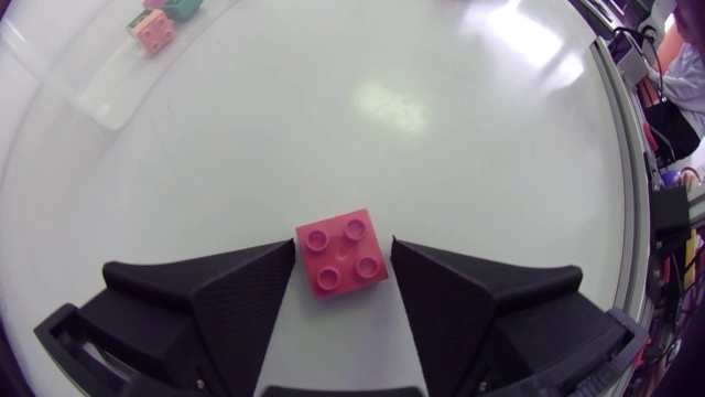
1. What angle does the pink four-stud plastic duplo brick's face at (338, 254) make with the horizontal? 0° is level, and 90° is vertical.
3 deg
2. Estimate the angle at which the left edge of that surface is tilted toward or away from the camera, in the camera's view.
2 deg toward
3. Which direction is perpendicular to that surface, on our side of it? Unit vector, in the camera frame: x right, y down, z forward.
[0.08, -0.20, -0.98]
